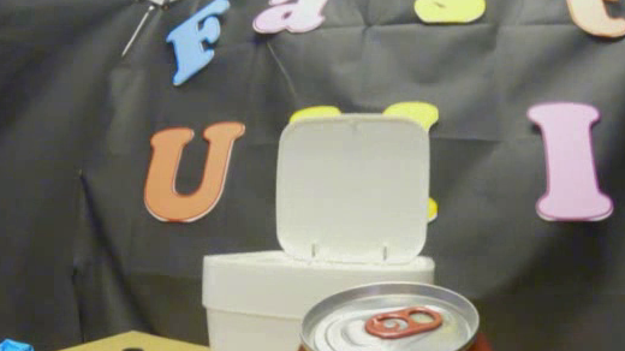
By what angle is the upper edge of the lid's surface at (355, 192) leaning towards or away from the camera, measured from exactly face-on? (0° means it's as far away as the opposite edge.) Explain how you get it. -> Normal (right, down, forward): [-0.28, -0.12, -0.95]
Result: 4° away.
